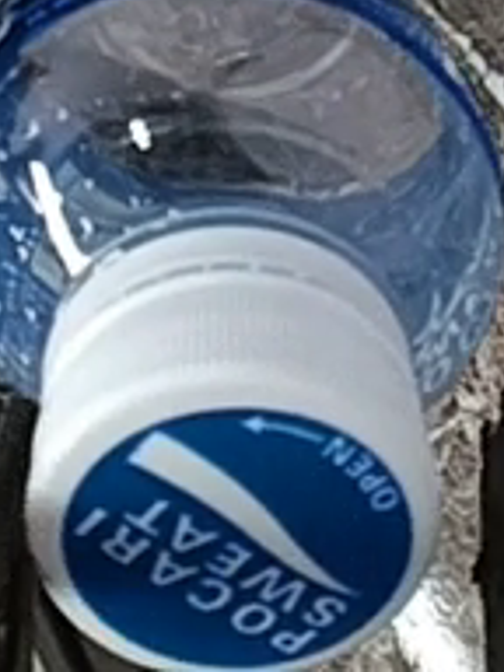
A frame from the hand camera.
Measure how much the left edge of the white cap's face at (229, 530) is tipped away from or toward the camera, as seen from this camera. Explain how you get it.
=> Normal (right, down, forward): (0.04, 0.48, -0.87)
Result: 2 degrees toward
